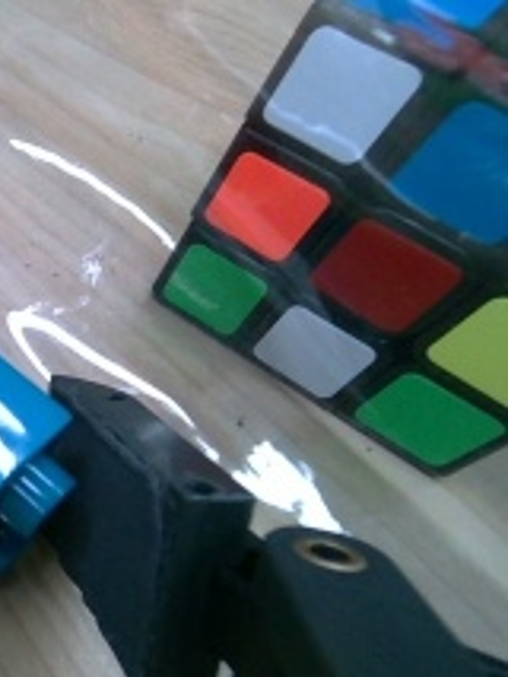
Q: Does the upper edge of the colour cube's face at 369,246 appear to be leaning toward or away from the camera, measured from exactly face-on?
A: Toward the camera
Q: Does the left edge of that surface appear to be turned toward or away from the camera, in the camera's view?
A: Away from the camera
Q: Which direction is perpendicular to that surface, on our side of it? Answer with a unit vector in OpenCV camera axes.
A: [-0.41, 0.56, -0.73]
